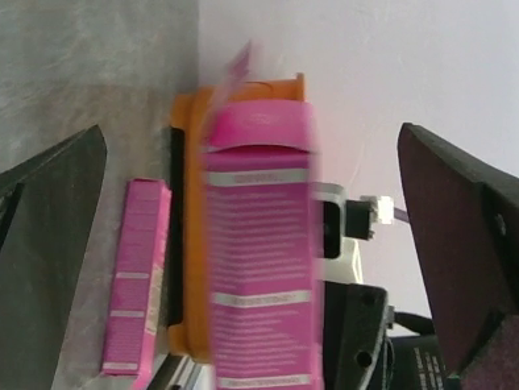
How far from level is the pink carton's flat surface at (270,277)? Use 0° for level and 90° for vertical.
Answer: 86 deg
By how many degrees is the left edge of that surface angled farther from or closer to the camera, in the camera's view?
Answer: Closer by 2 deg
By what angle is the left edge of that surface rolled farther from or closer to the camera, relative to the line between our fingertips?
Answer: 0 deg
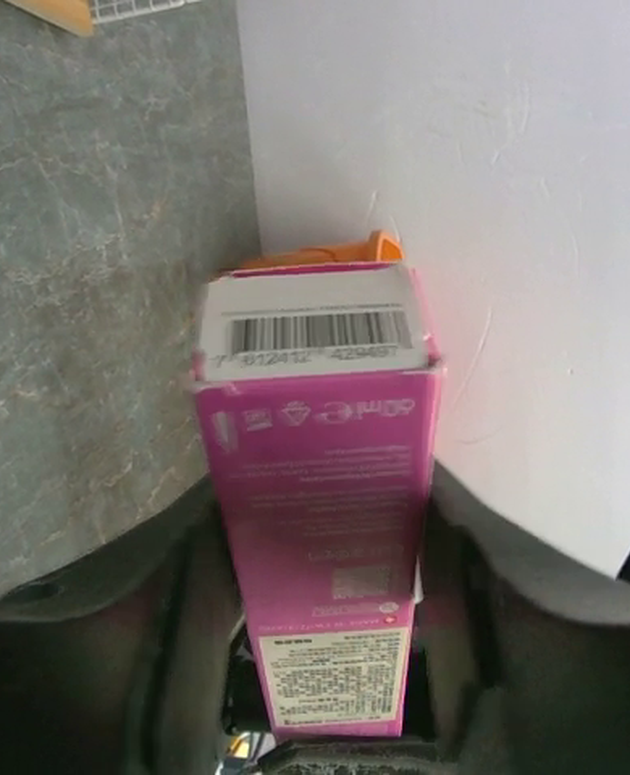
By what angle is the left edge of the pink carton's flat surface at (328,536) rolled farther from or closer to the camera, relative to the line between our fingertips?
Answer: Closer by 3 deg
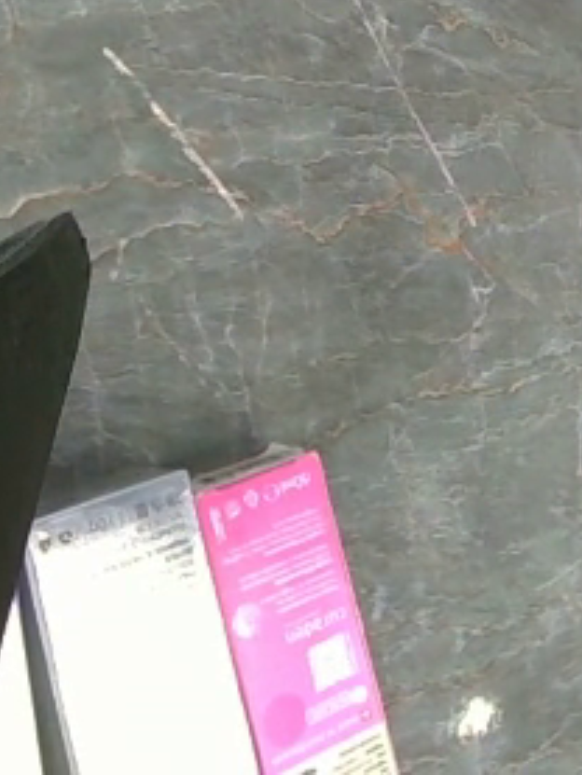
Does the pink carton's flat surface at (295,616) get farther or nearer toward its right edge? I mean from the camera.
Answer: Farther
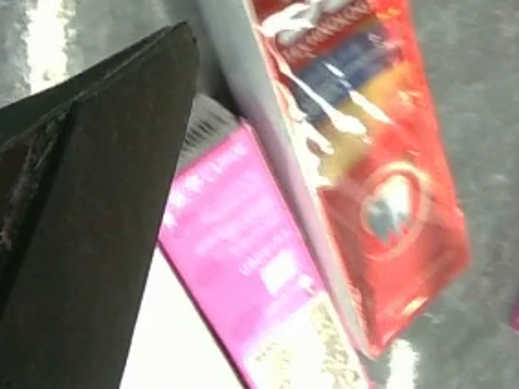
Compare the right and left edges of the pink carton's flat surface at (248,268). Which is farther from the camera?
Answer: Right
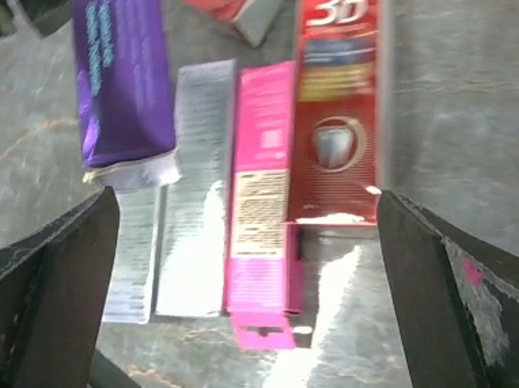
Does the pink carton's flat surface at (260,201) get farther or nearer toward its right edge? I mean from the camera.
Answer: Nearer
